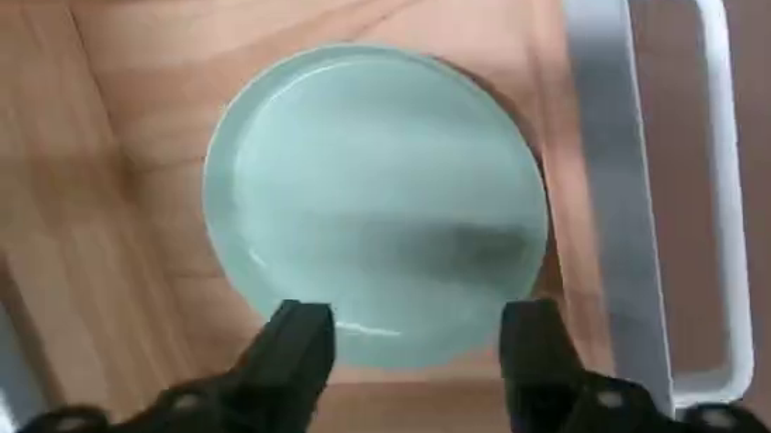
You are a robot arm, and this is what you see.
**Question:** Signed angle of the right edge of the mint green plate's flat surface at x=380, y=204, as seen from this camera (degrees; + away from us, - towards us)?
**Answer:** -23

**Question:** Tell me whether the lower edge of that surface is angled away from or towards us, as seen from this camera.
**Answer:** away

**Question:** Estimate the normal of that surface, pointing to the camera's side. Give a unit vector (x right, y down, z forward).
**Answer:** (-0.35, 0.37, -0.86)

